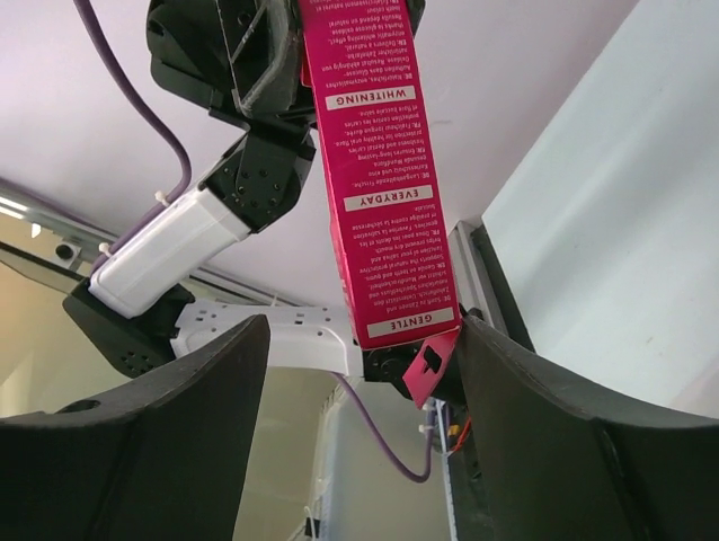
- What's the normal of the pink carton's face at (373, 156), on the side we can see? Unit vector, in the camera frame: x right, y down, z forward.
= [0.09, -0.01, -1.00]
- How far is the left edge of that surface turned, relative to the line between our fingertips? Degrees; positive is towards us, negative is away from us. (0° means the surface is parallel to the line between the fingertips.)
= 6
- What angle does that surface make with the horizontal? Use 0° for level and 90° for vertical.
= 82 degrees
